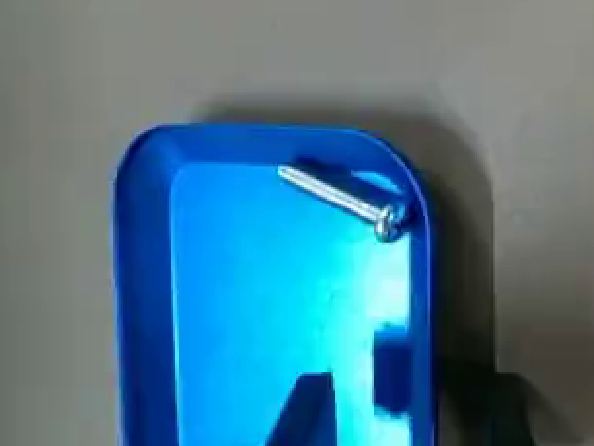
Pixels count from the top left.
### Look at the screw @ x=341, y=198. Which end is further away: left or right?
left

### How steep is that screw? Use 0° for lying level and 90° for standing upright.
0°

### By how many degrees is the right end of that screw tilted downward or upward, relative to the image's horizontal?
26° down

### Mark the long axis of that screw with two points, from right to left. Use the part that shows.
x=404, y=228 and x=278, y=167

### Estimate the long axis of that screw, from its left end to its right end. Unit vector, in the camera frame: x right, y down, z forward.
[0.76, 0.41, -0.50]

